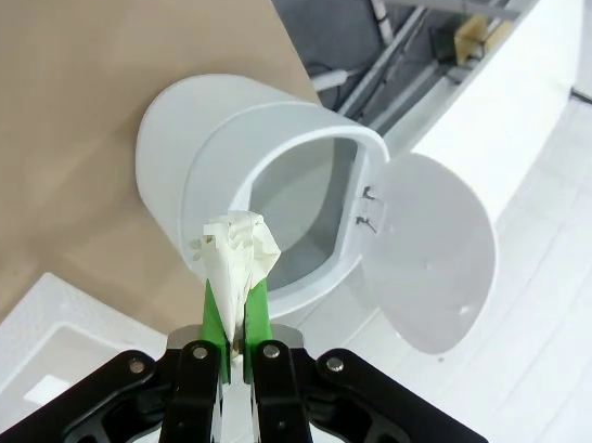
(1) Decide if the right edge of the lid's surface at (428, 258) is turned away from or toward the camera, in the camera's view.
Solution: Toward.
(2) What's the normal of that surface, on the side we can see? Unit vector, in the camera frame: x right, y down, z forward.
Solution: (-0.91, 0.07, -0.41)
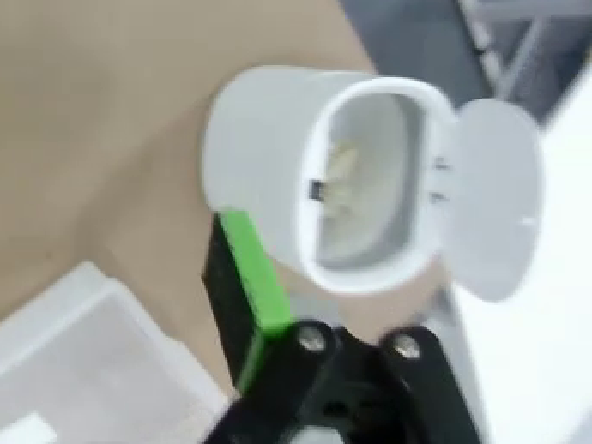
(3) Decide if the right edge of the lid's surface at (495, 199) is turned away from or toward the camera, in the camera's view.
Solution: Toward.
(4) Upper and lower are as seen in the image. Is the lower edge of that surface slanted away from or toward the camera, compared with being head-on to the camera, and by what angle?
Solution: 1 degree toward.
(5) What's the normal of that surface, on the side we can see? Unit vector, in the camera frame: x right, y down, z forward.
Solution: (-0.96, -0.04, -0.29)
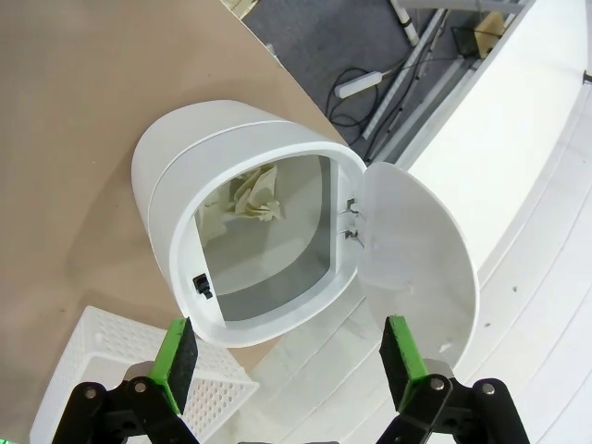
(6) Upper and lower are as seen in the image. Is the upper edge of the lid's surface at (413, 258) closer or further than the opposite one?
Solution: Closer.
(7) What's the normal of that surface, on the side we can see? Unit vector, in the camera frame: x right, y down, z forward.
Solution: (-0.95, 0.21, -0.21)
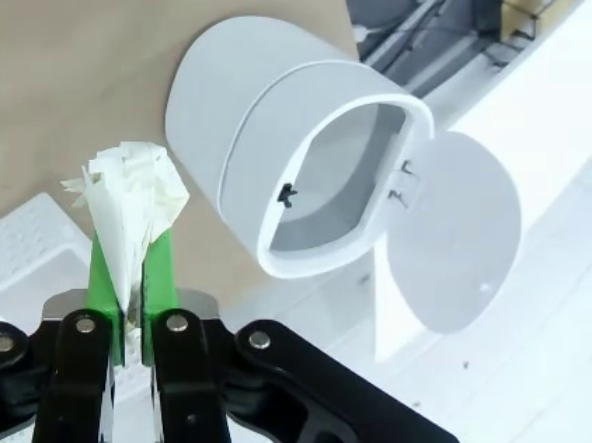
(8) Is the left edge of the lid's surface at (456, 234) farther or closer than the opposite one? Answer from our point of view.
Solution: Farther.
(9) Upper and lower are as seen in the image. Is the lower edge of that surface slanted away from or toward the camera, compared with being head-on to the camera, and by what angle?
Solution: 4 degrees toward.
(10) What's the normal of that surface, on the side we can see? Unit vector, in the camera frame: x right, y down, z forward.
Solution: (-0.88, -0.09, -0.47)
